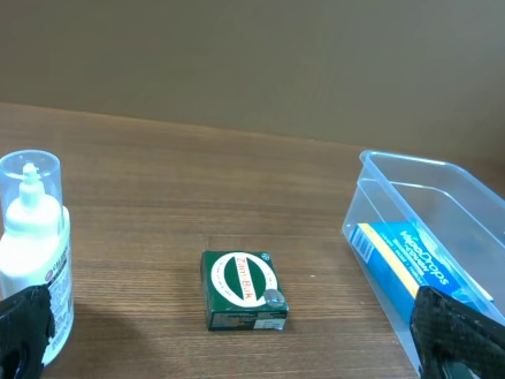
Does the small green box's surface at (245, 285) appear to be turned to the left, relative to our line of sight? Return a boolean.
False
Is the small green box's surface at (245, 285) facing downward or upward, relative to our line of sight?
Up.
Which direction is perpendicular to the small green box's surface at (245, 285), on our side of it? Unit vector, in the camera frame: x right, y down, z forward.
x=0.21, y=-0.79, z=-0.58
